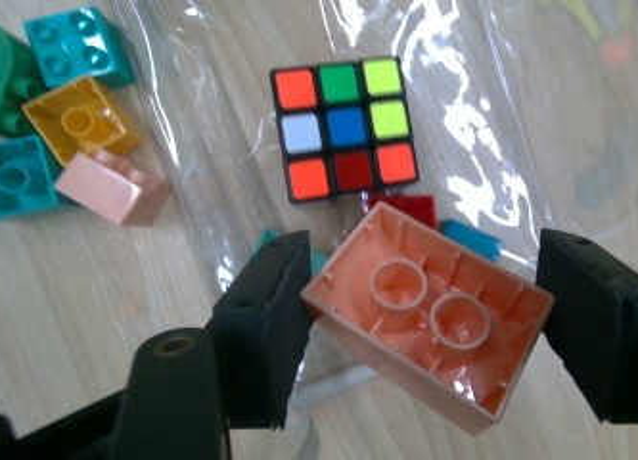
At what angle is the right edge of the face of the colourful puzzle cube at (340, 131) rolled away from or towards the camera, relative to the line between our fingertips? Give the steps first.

Normal (right, down, forward): x=-0.01, y=-0.01, z=-1.00
Line between the fingertips: x=0.99, y=0.01, z=-0.16
Result: Away by 9°

